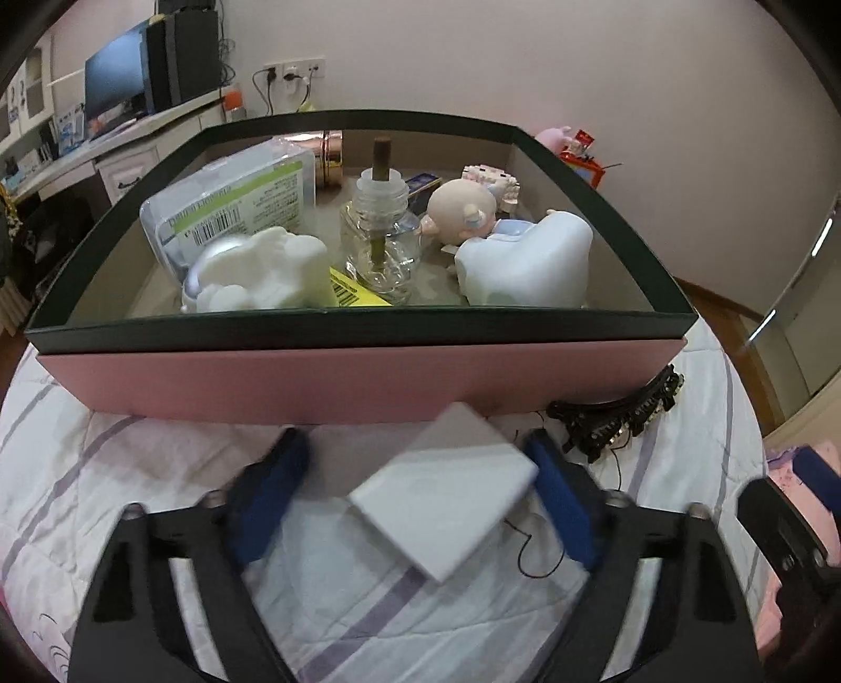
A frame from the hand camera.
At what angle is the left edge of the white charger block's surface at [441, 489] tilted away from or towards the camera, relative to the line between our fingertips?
towards by 5°
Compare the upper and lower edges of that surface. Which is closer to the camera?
lower
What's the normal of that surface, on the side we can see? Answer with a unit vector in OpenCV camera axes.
[0.12, -0.63, -0.77]
